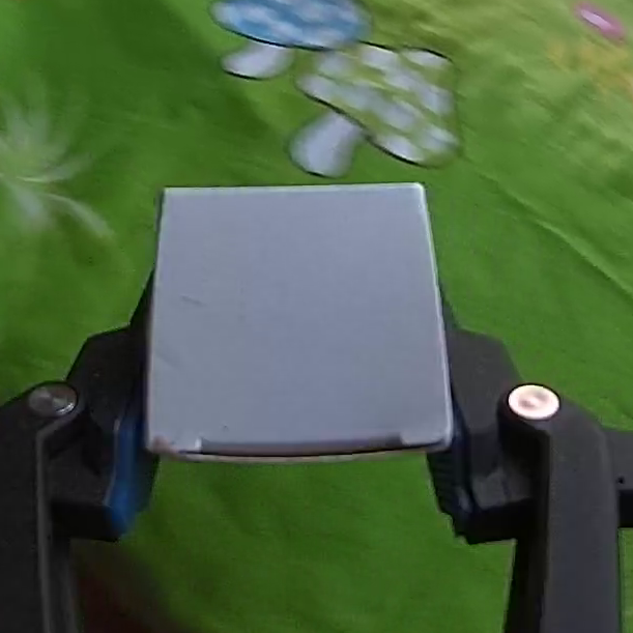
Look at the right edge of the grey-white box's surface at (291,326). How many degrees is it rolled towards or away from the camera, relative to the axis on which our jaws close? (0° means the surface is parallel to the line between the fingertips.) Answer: 2° towards
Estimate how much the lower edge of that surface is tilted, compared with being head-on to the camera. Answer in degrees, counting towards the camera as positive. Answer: 16
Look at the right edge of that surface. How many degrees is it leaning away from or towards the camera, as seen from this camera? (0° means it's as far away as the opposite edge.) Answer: 2° towards
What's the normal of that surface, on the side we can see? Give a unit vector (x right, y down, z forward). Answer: (-0.01, -0.29, -0.96)
